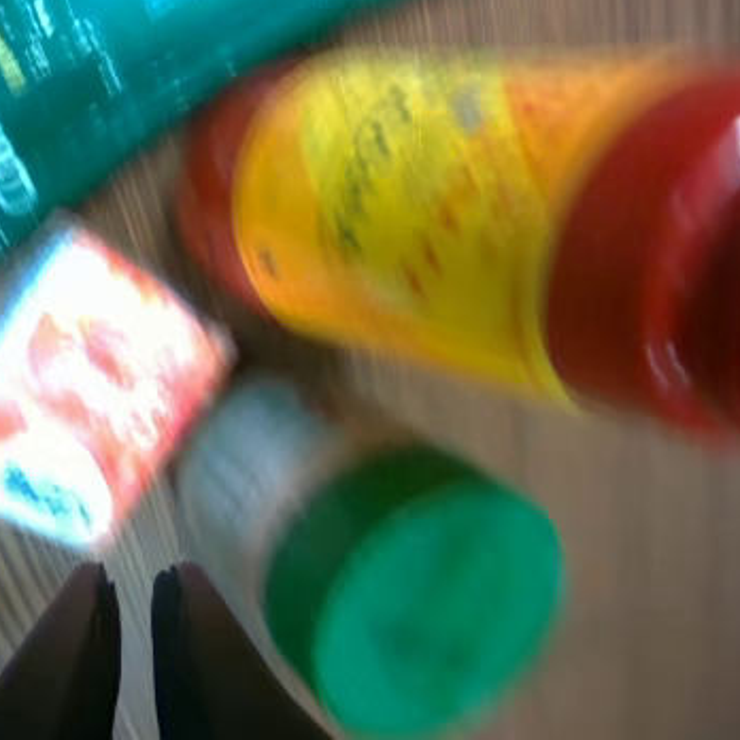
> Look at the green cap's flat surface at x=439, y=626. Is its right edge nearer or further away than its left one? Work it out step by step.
Normal (right, down, forward): (0.55, 0.27, -0.79)
Result: Further away.
